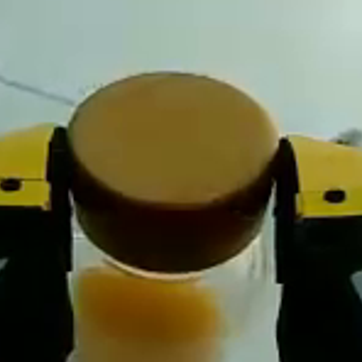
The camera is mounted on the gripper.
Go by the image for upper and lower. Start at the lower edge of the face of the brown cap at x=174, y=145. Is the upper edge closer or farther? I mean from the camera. Farther.
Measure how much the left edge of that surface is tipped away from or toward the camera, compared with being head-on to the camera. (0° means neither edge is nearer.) 4 degrees toward.
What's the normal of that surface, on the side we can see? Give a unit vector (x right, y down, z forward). x=0.06, y=-0.48, z=-0.88
